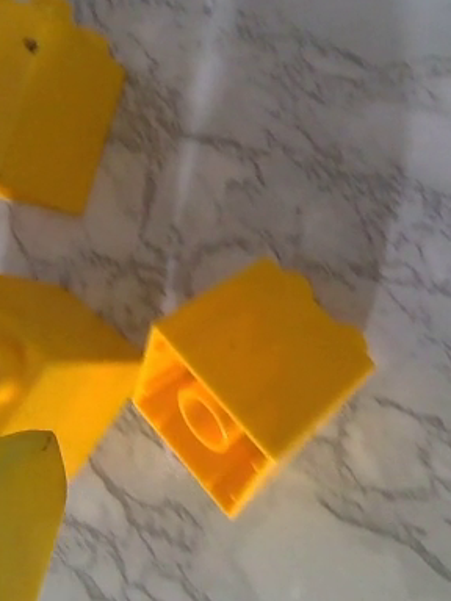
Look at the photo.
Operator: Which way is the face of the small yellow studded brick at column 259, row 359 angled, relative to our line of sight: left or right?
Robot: Right.
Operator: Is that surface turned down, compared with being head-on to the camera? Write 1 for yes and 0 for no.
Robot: 0
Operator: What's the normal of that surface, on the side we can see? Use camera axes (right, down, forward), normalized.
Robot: (0.20, -0.56, -0.80)
